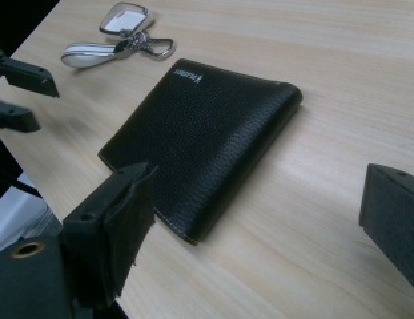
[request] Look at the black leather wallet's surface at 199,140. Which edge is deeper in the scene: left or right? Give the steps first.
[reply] Normal (right, down, forward): x=-0.50, y=-0.45, z=-0.74
Result: the left edge
